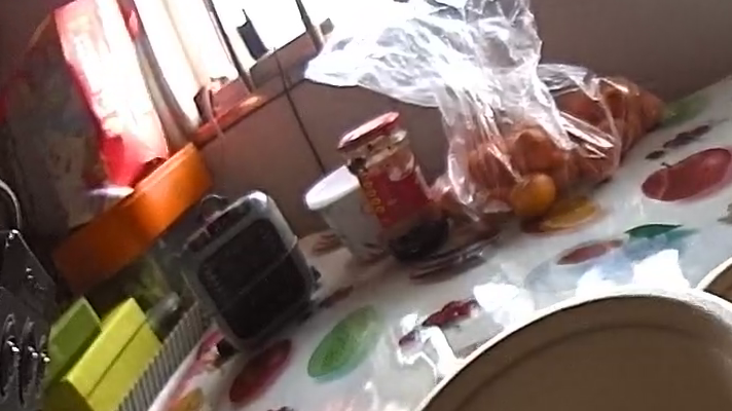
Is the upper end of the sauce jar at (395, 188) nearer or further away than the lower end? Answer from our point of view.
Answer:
Nearer
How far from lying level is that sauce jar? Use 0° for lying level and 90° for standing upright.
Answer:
87 degrees
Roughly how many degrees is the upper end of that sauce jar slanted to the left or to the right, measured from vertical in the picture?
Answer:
24 degrees left
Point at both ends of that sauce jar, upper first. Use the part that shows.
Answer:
(366, 121) and (426, 254)
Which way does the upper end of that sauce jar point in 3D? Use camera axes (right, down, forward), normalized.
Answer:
(-0.45, -0.86, -0.26)
